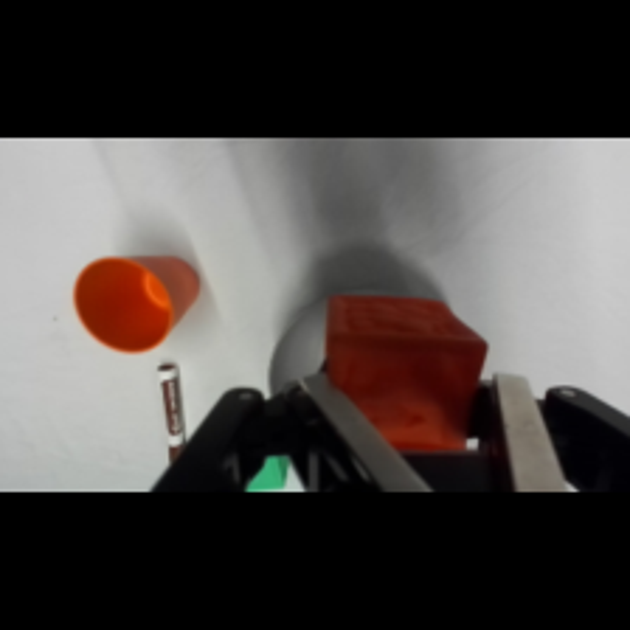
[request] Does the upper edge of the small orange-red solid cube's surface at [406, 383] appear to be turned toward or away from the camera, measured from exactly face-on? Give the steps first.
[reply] Normal (right, down, forward): (0.01, 0.25, -0.97)
Result: toward the camera
